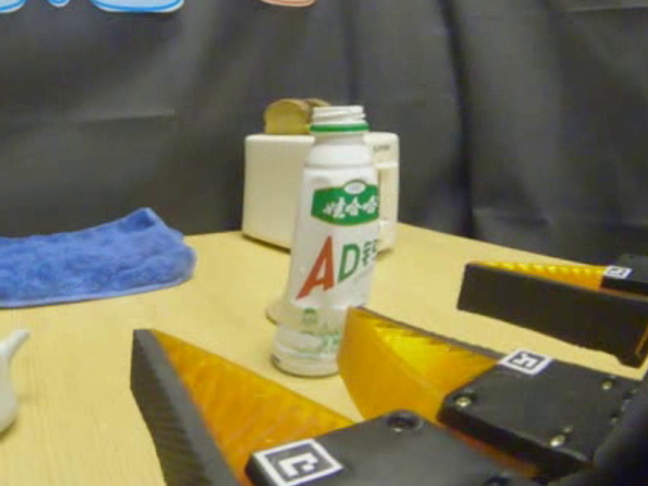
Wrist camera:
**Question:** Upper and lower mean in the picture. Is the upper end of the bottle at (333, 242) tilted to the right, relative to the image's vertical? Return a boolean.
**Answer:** true

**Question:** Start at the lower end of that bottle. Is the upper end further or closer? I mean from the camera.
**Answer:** closer

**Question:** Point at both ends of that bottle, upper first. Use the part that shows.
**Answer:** (345, 106) and (300, 374)

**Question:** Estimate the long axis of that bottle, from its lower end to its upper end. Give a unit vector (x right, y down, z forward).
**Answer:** [0.12, -0.98, -0.18]

